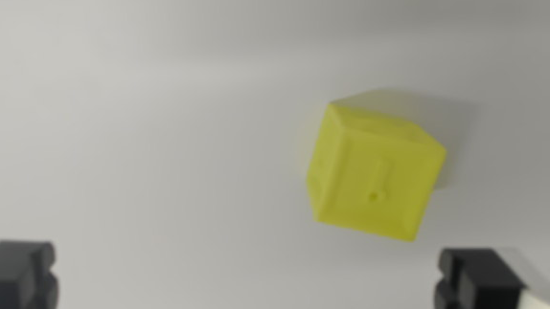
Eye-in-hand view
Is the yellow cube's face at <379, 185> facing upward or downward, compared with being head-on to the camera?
down

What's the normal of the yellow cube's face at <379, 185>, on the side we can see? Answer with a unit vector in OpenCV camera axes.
[0.04, 0.33, -0.94]

